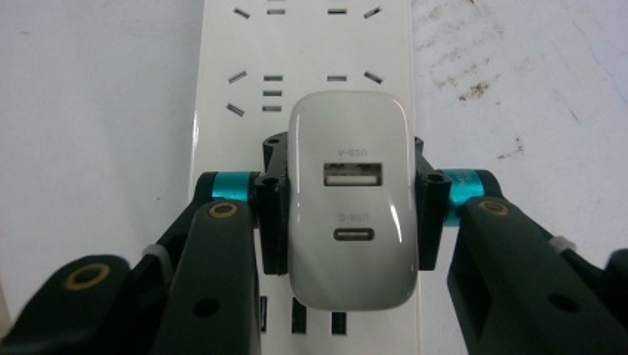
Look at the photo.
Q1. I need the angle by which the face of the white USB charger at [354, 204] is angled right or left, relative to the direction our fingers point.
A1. left by 2 degrees

